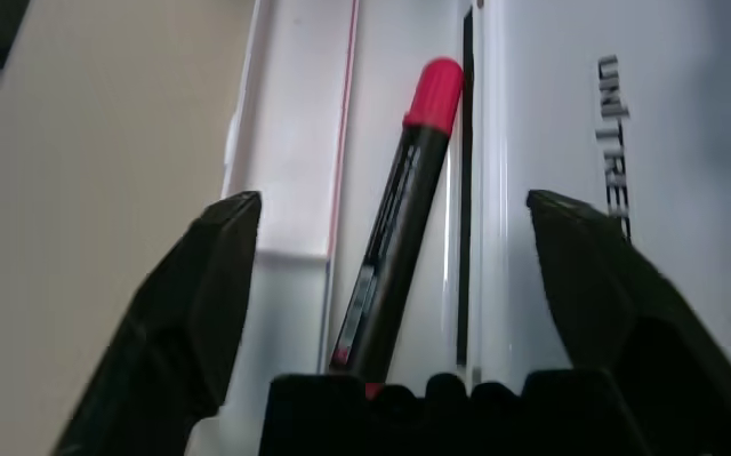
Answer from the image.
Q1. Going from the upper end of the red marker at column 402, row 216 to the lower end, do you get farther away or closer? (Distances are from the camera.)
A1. closer

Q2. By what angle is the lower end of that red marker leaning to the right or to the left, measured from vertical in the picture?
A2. 16° left

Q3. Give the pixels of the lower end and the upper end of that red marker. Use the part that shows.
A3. column 355, row 378 and column 447, row 58

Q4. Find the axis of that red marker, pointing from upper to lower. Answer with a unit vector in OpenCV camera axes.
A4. [-0.29, 0.94, -0.20]

